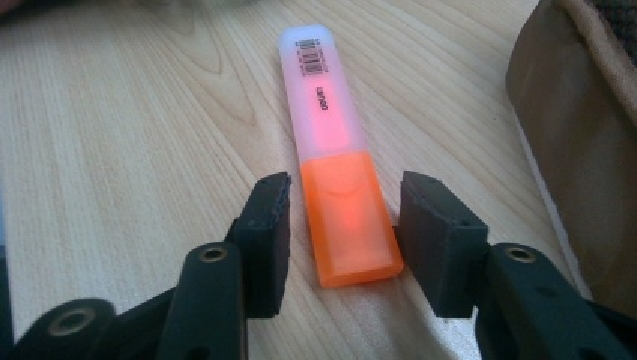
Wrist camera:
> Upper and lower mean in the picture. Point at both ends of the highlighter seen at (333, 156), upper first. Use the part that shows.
(303, 25) and (362, 282)
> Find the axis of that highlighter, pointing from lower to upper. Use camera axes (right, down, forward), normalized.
x=-0.16, y=-0.85, z=0.51
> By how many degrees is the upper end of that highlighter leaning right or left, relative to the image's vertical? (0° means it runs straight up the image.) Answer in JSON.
{"direction": "left", "degrees": 13}
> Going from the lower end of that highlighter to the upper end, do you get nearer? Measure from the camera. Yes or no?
No
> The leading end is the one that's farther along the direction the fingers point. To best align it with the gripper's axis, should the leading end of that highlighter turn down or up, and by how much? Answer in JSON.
{"turn": "down", "degrees": 41}
